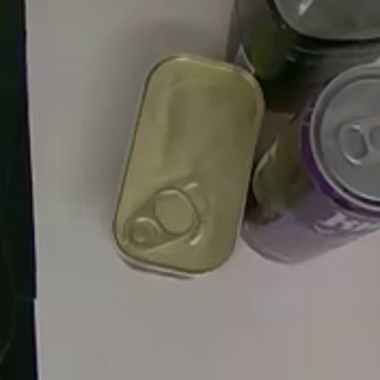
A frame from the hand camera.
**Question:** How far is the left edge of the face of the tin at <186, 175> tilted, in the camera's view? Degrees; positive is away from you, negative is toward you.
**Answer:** -5

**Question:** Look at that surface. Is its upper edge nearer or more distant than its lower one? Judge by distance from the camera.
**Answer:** More distant.

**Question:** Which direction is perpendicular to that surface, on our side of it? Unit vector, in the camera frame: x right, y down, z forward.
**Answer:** x=0.08, y=-0.17, z=-0.98

